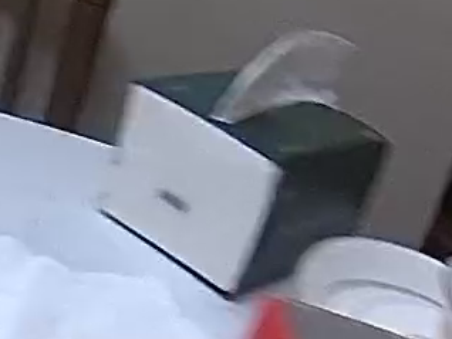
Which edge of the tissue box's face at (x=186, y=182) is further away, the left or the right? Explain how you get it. Normal (right, down, forward): [-0.50, 0.14, -0.86]
Result: the left edge
